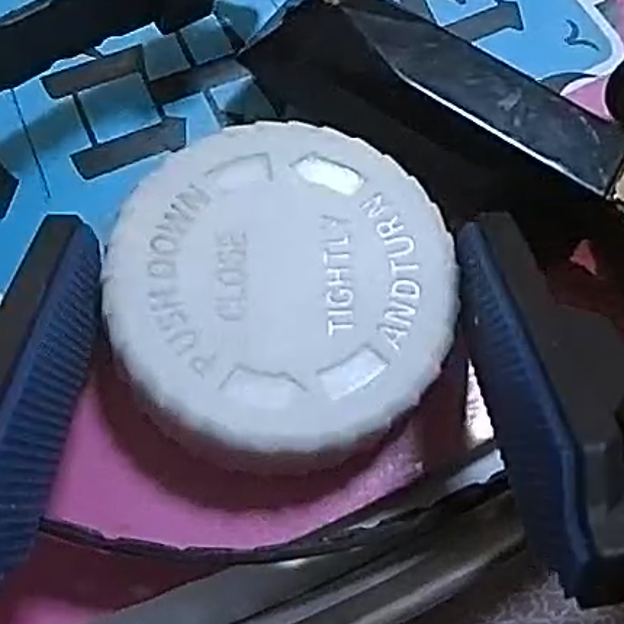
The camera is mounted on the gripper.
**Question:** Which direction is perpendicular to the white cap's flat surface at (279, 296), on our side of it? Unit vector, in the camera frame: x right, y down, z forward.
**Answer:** [0.14, -0.18, -0.97]

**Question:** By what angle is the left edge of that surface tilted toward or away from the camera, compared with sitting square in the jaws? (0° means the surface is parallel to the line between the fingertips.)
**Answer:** 5 degrees toward

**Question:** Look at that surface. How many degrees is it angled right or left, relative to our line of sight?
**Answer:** 6 degrees right

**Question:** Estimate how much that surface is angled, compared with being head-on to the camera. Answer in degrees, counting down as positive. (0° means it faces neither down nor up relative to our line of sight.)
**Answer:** -11

